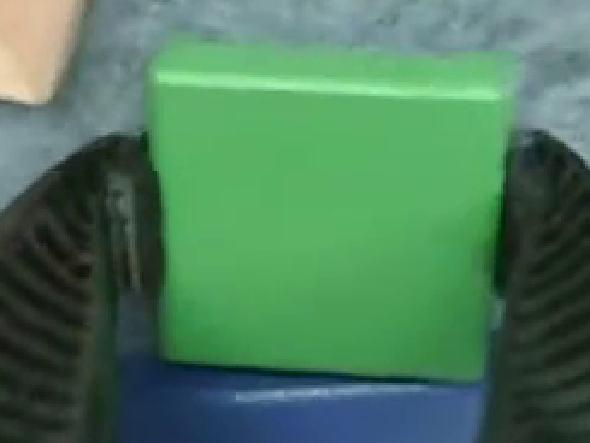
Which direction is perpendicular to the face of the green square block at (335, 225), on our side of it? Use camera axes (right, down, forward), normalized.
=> [-0.10, 0.62, -0.78]
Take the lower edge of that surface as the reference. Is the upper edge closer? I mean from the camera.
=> yes
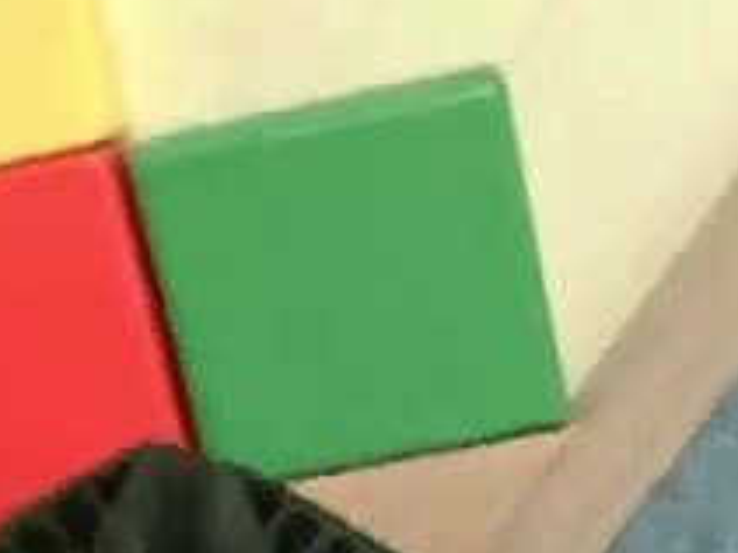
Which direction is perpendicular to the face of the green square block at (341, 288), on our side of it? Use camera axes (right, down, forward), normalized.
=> [0.01, 0.32, -0.95]
